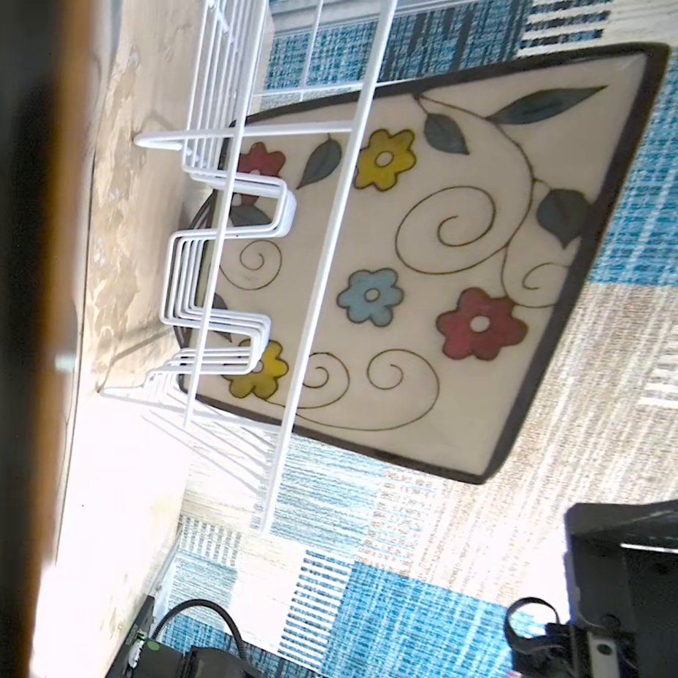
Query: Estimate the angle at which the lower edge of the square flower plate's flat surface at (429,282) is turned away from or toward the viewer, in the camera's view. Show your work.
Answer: Normal (right, down, forward): [-0.41, 0.00, -0.91]
Result: toward by 4°
